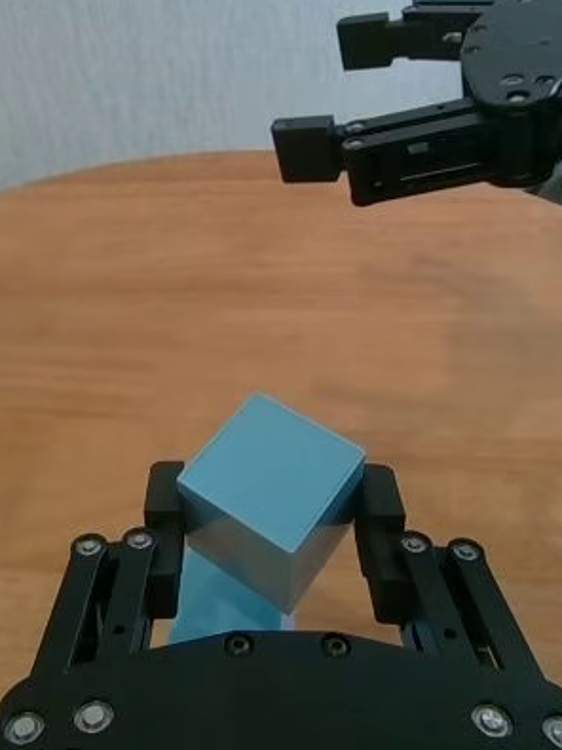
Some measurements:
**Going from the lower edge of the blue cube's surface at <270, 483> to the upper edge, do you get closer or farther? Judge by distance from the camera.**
farther

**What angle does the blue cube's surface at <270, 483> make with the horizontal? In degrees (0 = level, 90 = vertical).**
8°

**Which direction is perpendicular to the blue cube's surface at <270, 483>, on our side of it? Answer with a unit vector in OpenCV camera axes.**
(0.04, -0.64, -0.77)

